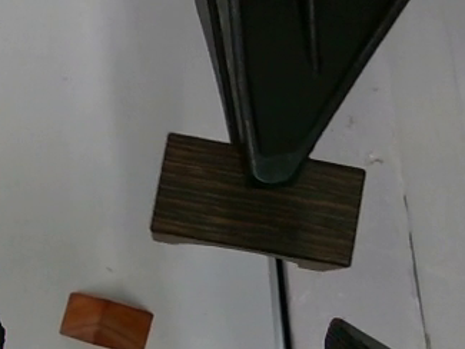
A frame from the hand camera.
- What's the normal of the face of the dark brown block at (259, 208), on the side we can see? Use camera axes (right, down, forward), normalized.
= [0.09, -0.20, -0.97]
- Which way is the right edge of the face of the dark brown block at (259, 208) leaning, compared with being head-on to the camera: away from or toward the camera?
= Away from the camera
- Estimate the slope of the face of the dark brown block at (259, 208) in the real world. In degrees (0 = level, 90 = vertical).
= 6 degrees
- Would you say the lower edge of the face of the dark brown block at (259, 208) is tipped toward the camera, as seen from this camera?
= Yes
